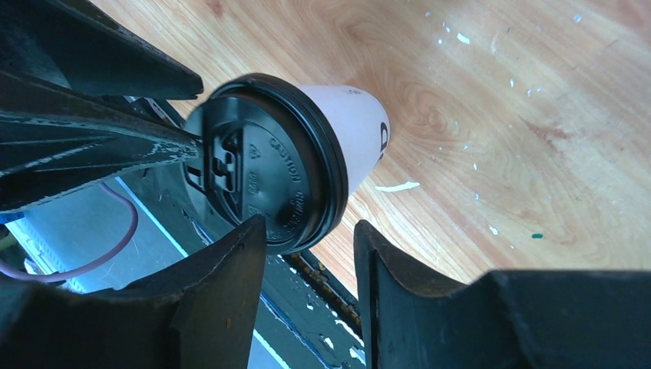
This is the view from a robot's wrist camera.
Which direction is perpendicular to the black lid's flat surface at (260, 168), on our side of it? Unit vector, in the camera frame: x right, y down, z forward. x=-0.46, y=0.36, z=-0.81
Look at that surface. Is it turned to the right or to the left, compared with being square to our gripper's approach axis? To the left
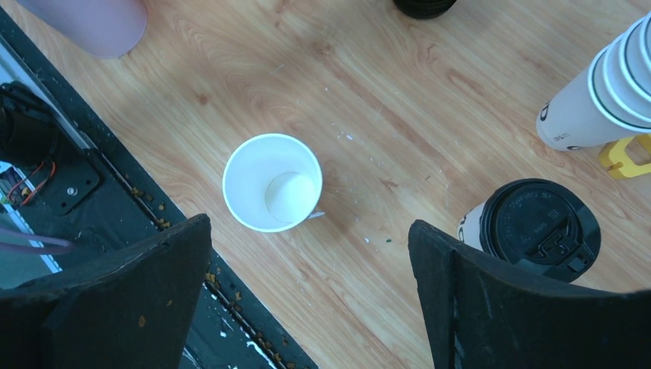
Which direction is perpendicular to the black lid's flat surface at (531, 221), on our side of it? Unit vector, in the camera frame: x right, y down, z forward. x=-0.06, y=-0.16, z=-0.99
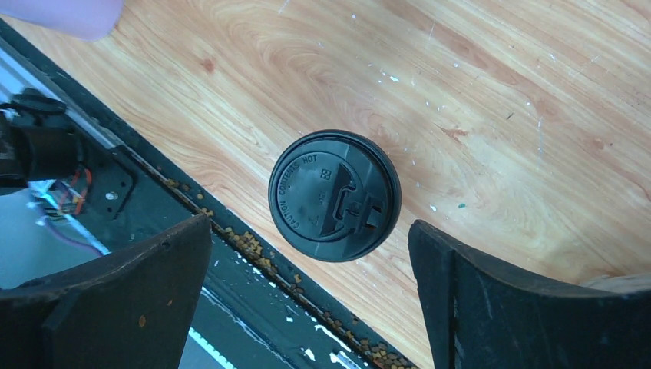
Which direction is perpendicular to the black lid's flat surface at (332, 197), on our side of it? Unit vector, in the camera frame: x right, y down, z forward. x=-0.29, y=0.11, z=-0.95
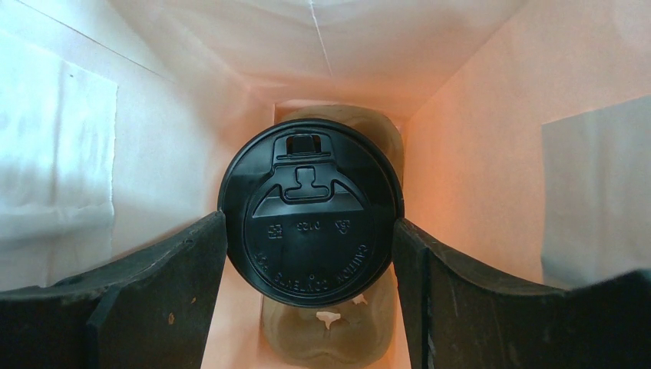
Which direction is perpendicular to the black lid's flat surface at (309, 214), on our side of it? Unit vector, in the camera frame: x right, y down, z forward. x=0.00, y=0.09, z=-1.00
